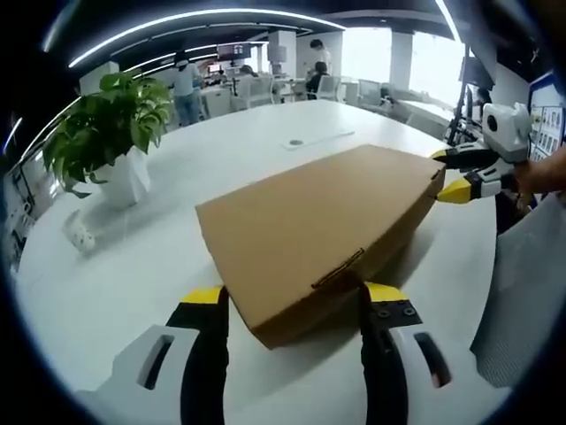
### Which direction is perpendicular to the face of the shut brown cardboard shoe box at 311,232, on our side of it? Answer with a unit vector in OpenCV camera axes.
[-0.15, -0.80, -0.58]

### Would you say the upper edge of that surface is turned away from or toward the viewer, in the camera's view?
away

